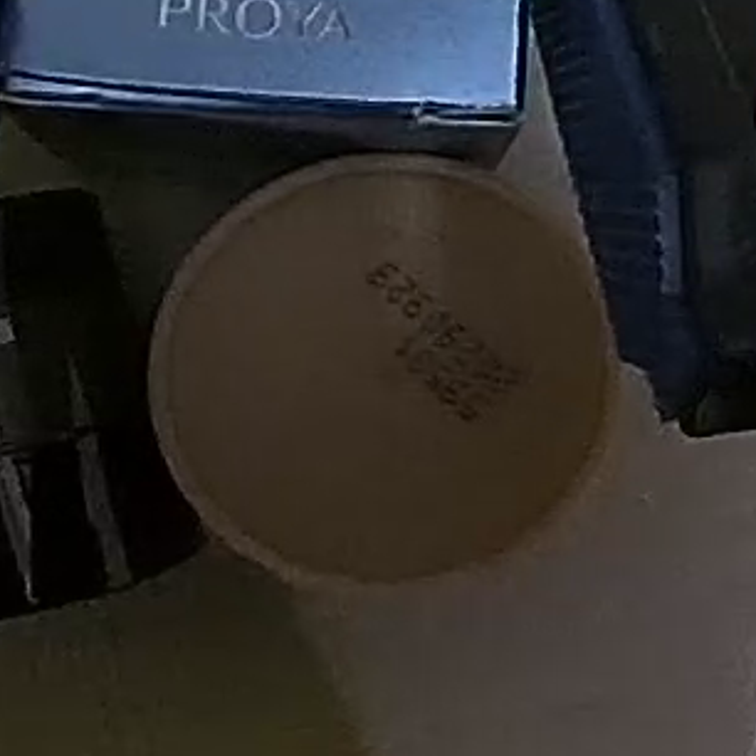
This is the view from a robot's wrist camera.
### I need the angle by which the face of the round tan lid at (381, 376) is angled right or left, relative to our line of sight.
6° right

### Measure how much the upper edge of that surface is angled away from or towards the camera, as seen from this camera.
5° towards

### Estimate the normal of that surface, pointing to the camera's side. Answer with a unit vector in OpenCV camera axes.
(0.11, 0.09, -0.99)

